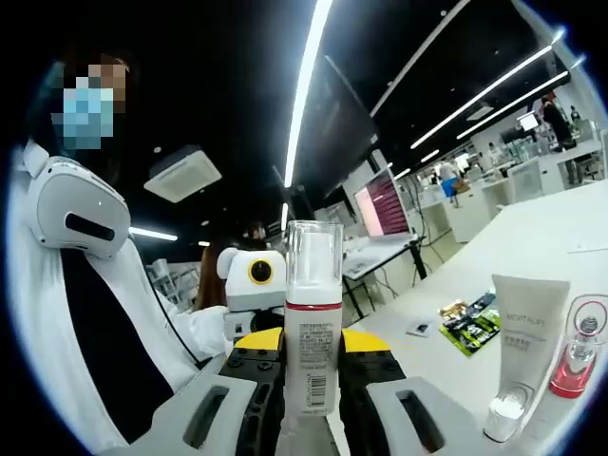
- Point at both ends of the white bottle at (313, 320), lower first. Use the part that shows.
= (309, 416) and (317, 221)
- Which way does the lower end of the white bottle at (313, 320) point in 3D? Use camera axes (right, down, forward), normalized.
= (-0.06, 0.96, -0.26)
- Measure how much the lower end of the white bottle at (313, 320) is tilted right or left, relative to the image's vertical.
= 2 deg left.
